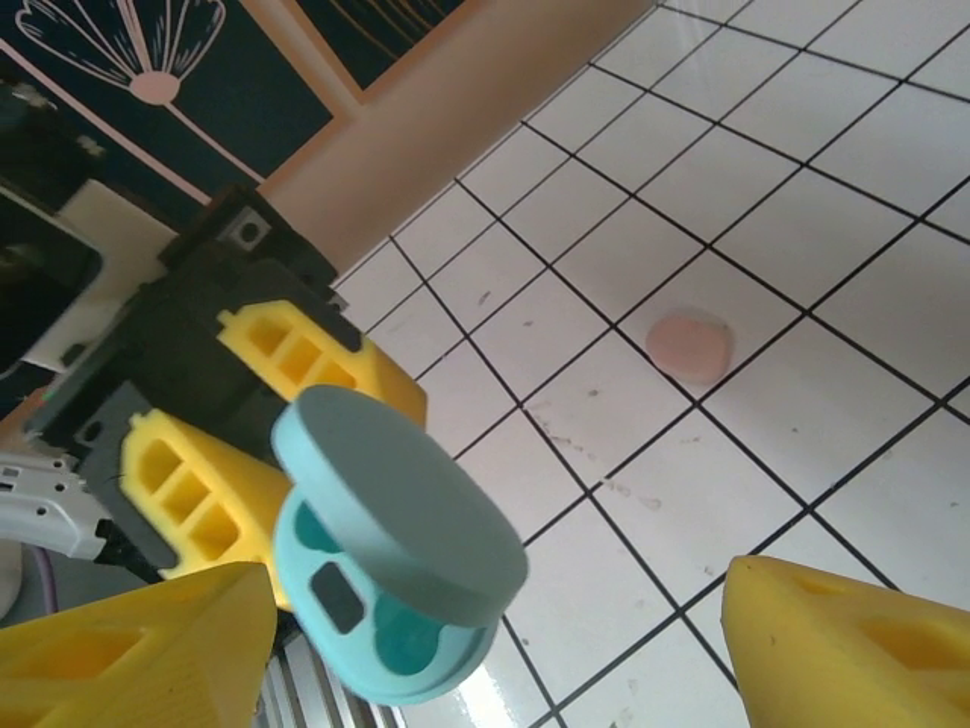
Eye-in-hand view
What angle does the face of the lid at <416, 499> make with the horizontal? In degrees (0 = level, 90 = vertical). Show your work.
Normal (right, down, forward): [0.58, -0.75, -0.33]
Up: [-0.46, -0.48, -0.75]
Result: 70 deg
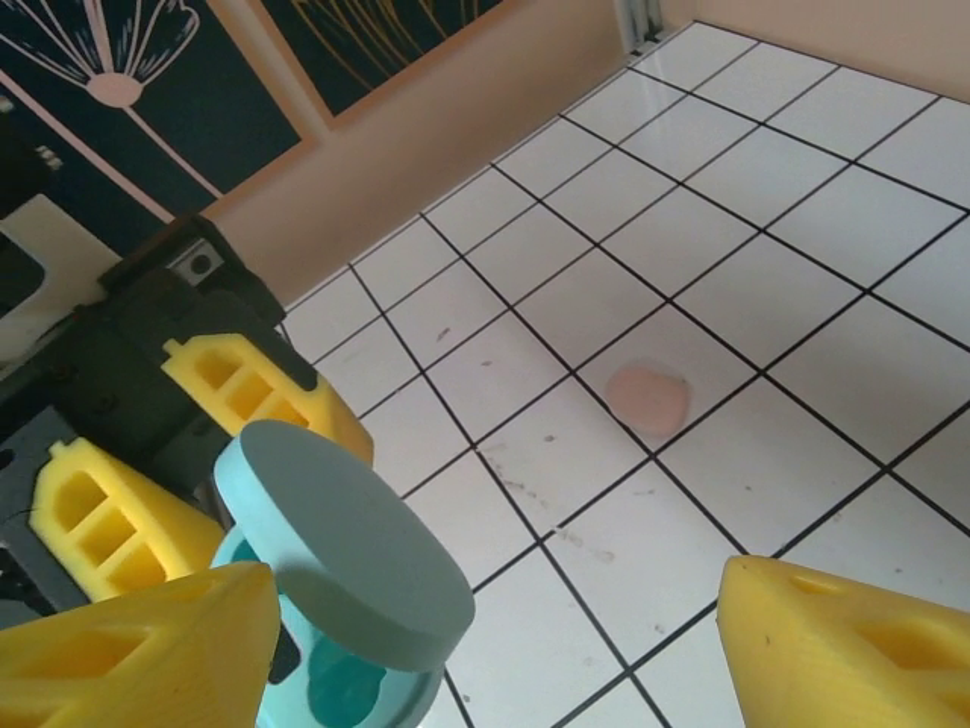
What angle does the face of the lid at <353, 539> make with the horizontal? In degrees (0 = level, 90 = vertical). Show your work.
Normal (right, down, forward): [0.66, -0.74, -0.13]
Up: [-0.36, -0.55, -0.75]
Result: 74 deg
